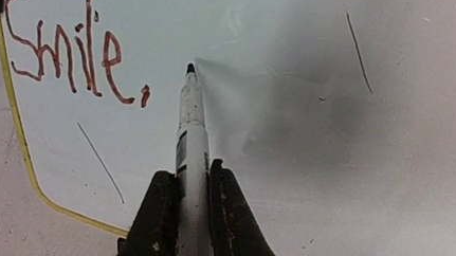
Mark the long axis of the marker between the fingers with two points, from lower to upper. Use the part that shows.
(194, 255) and (191, 63)
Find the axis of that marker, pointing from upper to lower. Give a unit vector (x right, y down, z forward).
(0.09, 0.54, -0.84)
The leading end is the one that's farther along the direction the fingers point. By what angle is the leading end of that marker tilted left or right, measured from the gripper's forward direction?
0 degrees
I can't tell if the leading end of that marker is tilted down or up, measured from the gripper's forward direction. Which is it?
down
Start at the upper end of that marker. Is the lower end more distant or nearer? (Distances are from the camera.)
nearer
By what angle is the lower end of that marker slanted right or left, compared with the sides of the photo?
1 degree right
